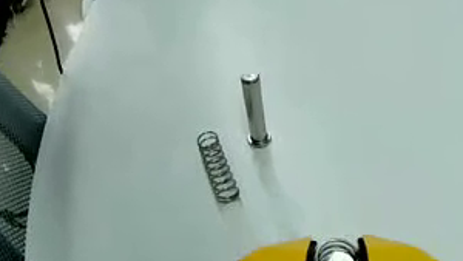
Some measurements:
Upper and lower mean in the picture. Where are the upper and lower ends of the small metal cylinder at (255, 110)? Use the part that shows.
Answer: (249, 74) and (261, 146)
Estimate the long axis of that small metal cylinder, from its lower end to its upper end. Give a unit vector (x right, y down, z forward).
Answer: x=-0.17, y=-0.68, z=-0.72
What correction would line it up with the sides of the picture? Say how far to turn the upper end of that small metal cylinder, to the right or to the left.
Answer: turn it right by 9 degrees
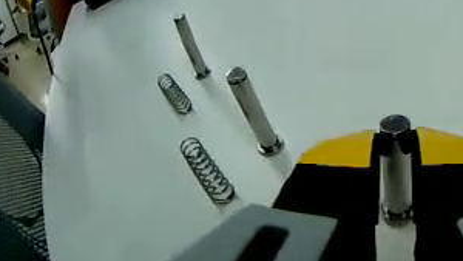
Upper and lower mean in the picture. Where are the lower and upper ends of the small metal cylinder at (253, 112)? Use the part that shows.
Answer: (275, 154) and (233, 68)
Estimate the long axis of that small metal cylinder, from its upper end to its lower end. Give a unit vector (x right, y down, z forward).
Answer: x=0.37, y=0.67, z=0.65
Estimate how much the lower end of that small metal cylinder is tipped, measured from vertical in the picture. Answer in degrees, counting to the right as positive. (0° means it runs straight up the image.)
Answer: 26
